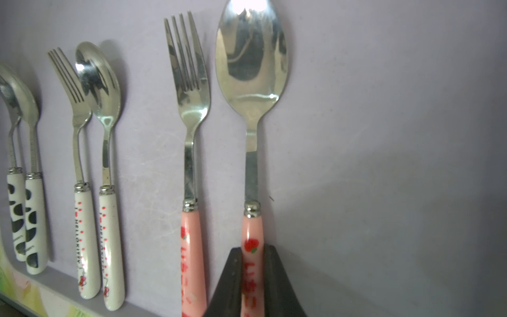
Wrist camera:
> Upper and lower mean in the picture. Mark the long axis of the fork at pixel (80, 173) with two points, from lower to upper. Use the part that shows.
(90, 298) and (71, 50)
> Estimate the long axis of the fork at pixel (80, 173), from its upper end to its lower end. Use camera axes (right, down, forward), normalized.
[0.08, 1.00, 0.02]
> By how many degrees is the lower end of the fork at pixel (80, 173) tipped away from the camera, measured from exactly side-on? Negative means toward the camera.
1
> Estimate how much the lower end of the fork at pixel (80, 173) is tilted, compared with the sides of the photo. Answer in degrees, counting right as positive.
4
